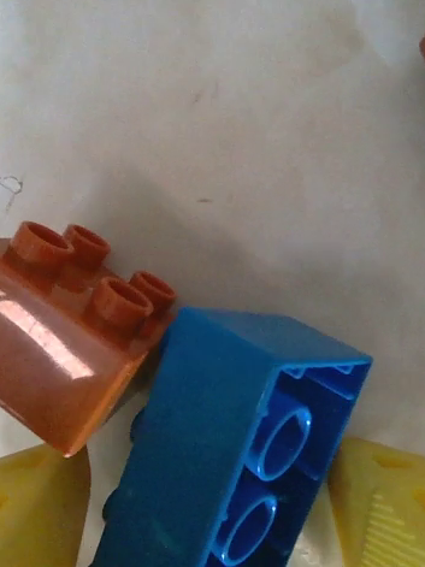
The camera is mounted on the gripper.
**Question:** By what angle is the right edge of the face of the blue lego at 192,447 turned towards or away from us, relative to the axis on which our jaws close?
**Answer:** 32 deg towards

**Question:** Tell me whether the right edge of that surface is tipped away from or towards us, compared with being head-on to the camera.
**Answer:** Towards

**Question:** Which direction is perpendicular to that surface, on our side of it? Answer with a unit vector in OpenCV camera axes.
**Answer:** [-0.52, -0.14, -0.84]

